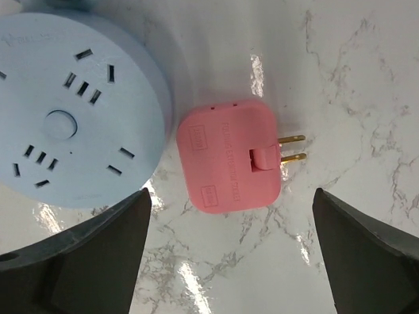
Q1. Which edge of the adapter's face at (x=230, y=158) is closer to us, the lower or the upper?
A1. The upper edge

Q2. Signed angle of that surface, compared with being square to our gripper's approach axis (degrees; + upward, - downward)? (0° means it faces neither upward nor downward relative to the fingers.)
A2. 26

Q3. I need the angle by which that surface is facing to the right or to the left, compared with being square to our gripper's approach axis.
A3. 2 degrees to the right

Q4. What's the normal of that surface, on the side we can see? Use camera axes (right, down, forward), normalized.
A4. x=-0.04, y=0.41, z=-0.91

